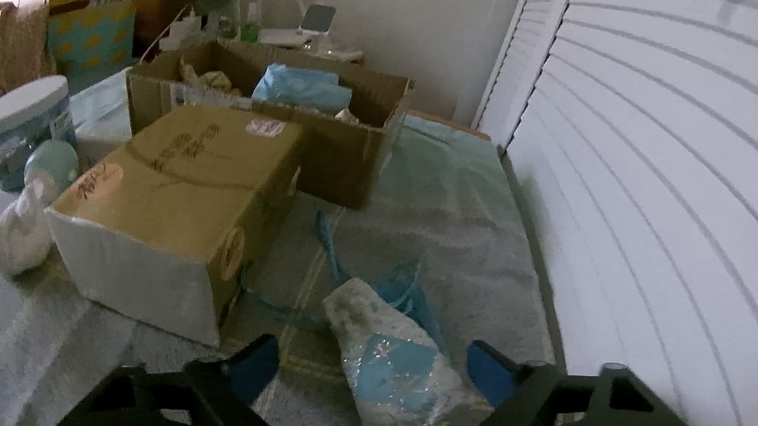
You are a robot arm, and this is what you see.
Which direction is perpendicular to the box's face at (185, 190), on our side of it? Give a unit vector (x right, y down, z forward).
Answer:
x=0.27, y=-0.76, z=-0.59
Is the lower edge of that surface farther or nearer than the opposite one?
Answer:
nearer
